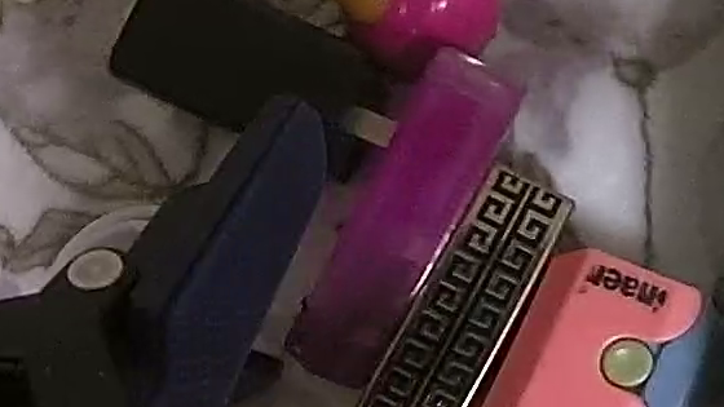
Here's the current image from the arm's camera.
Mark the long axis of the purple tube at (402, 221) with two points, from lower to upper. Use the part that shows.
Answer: (320, 376) and (485, 65)
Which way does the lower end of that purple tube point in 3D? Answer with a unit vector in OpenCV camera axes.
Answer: [-0.43, 0.82, 0.39]
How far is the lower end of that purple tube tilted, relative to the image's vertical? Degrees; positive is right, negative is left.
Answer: -28
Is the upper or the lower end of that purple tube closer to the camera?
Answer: The upper end
